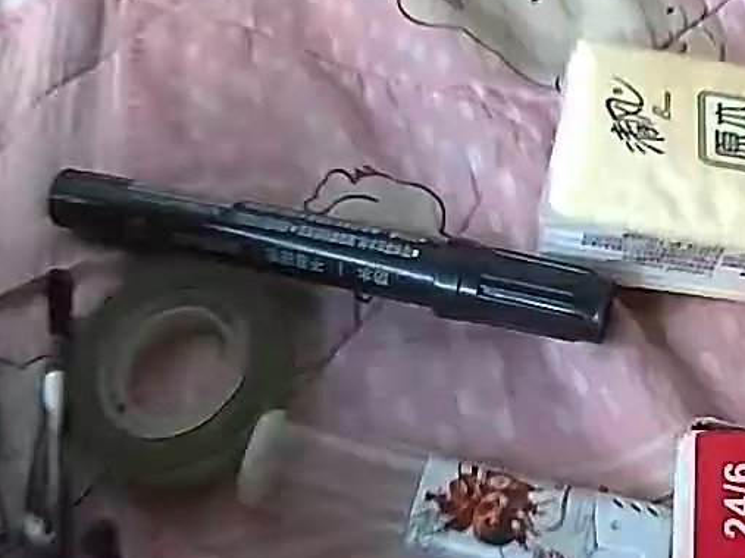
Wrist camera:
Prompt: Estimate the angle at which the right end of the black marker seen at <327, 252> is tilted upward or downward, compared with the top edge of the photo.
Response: down by 12°

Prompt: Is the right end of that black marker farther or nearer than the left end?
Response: nearer

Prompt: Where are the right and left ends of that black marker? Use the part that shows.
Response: <610, 313> and <47, 197>

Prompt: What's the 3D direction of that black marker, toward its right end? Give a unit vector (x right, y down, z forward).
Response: x=0.92, y=0.20, z=-0.33

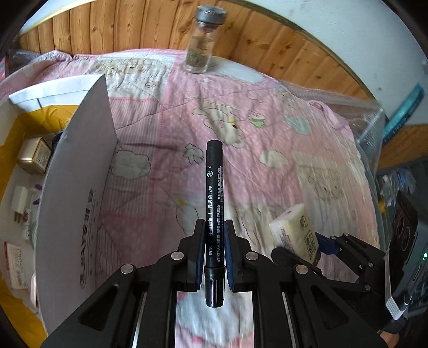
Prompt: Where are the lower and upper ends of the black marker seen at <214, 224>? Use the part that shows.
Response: <214, 307> and <214, 140>

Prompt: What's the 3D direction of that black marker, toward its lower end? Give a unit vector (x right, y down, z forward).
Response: x=0.00, y=0.94, z=-0.35

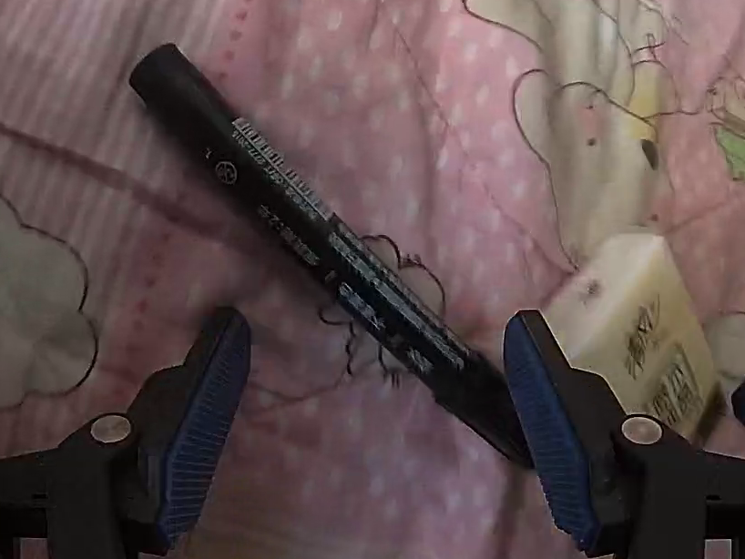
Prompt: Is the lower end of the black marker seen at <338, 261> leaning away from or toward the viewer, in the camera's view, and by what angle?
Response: away by 11°

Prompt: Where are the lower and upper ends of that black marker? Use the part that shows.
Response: <542, 455> and <145, 56>

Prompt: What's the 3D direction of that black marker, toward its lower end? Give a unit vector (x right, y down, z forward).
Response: x=0.69, y=0.69, z=0.22

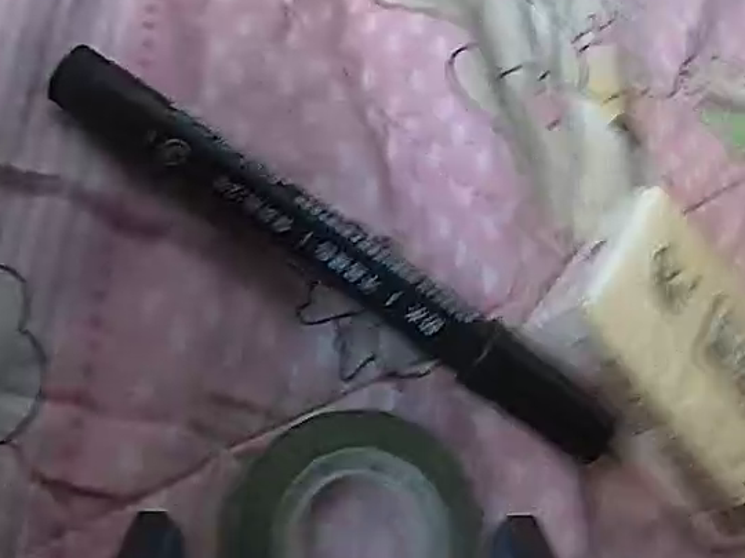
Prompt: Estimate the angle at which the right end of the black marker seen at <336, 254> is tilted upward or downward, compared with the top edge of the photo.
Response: down by 34°

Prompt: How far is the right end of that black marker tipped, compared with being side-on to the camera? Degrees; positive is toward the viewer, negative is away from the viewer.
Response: -3

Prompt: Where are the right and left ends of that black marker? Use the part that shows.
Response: <616, 444> and <54, 69>

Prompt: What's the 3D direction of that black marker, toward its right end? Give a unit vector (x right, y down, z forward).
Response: x=0.83, y=0.55, z=0.09

